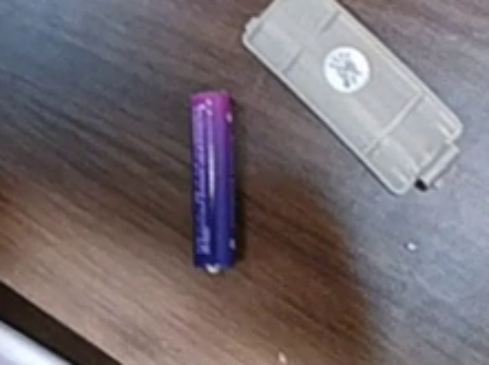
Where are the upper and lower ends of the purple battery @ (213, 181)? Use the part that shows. (209, 92) and (215, 270)
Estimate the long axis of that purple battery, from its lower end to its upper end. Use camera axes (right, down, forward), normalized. [-0.03, -1.00, 0.05]
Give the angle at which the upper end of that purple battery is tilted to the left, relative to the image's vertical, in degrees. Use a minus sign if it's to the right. 2
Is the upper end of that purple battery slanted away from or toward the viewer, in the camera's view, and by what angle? Away by 3°
